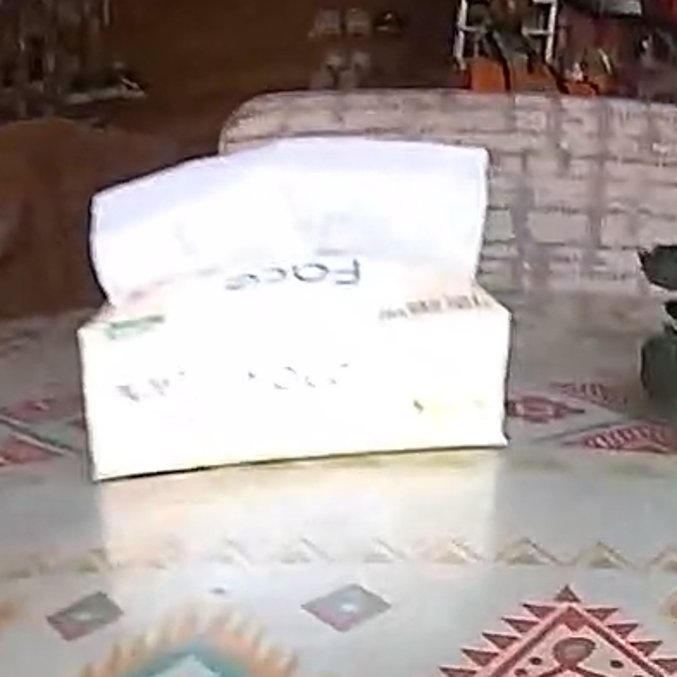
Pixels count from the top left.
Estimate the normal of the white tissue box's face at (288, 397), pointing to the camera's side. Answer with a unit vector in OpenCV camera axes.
(0.06, 0.22, -0.97)

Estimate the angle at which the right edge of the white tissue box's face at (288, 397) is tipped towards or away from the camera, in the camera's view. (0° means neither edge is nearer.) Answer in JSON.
{"direction": "away", "degrees": 2}

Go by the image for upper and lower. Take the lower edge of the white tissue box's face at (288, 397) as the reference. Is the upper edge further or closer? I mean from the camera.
Closer.

